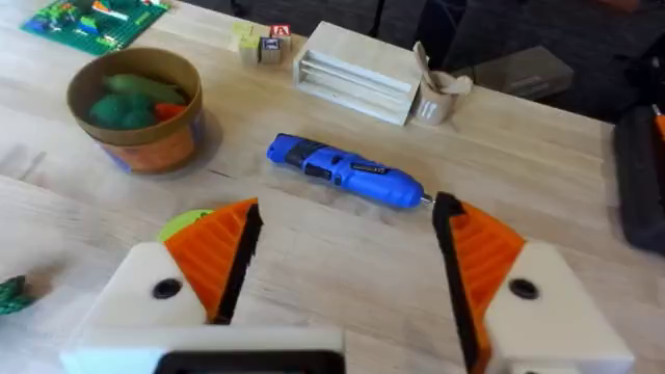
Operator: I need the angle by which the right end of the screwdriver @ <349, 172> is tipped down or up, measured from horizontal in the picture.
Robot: down by 22 degrees
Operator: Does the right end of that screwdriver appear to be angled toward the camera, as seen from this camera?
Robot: yes
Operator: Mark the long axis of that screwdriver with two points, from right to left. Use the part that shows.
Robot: <429, 204> and <270, 140>
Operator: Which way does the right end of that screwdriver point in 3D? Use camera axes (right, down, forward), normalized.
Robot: (0.91, 0.38, -0.19)
